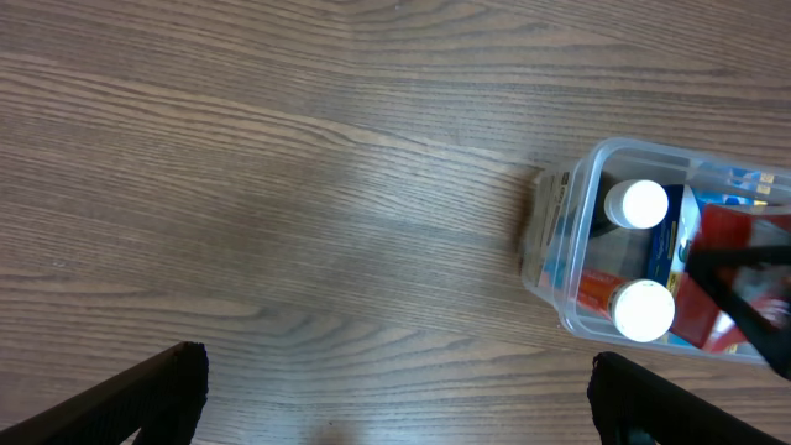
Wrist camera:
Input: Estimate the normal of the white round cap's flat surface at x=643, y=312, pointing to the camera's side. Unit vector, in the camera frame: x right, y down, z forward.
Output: x=0.05, y=0.05, z=-1.00
